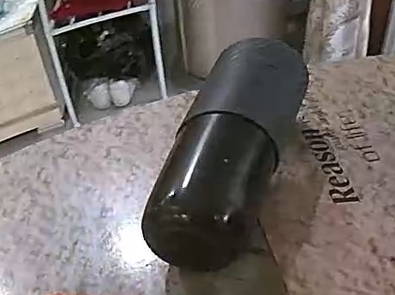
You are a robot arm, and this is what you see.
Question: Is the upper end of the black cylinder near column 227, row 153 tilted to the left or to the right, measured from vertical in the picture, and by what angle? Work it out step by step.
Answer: Ends: upper column 283, row 43; lower column 179, row 267
Result: 25 deg to the right

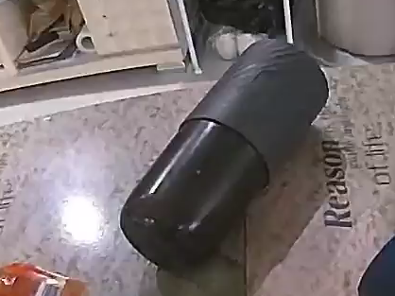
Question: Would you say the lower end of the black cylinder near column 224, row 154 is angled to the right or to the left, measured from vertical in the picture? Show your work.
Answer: Ends: lower column 156, row 265; upper column 298, row 47
Result: To the left

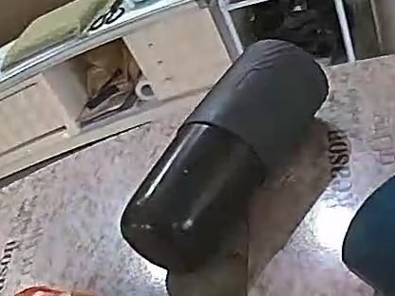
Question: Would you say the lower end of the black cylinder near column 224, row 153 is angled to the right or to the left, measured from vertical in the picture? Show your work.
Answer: Ends: lower column 151, row 261; upper column 306, row 52
Result: To the left

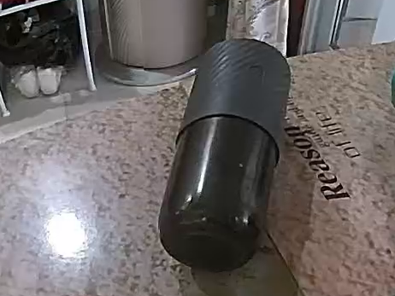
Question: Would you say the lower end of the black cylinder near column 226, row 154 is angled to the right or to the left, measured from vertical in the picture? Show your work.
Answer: Ends: lower column 205, row 269; upper column 250, row 39
Result: To the left

